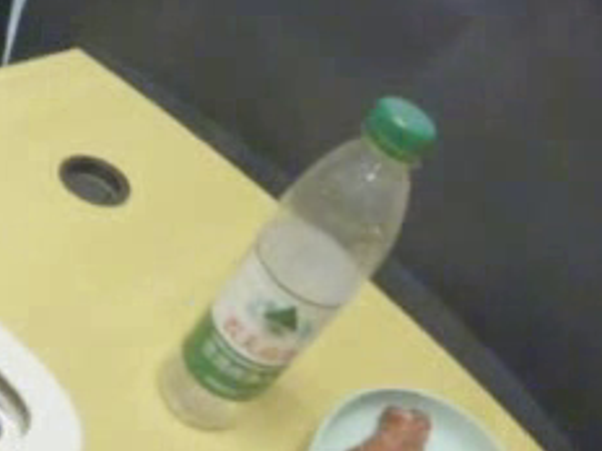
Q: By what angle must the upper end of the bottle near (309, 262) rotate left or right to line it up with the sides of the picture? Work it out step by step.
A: Ends: upper (412, 103); lower (187, 412)
Result: turn it 36° left
